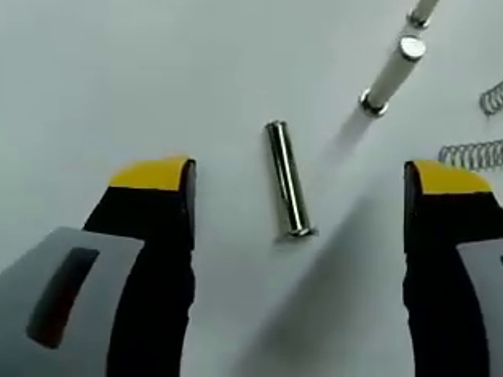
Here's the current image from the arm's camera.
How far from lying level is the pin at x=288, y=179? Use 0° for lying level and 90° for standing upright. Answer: 5 degrees
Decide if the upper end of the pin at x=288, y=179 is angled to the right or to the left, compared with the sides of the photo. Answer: left
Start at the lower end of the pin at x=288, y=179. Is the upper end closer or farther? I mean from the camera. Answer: farther
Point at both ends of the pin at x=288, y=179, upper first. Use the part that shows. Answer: x=275, y=121 and x=301, y=237
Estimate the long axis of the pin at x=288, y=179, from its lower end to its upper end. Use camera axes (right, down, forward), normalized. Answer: (-0.15, -0.96, 0.24)
